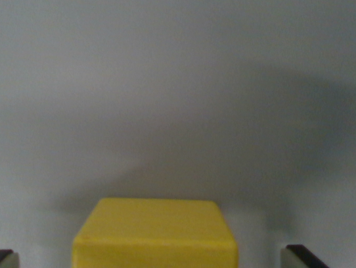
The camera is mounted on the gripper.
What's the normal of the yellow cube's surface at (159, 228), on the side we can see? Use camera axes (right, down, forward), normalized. x=0.03, y=-0.99, z=-0.11
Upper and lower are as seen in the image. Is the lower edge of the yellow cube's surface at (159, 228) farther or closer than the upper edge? closer
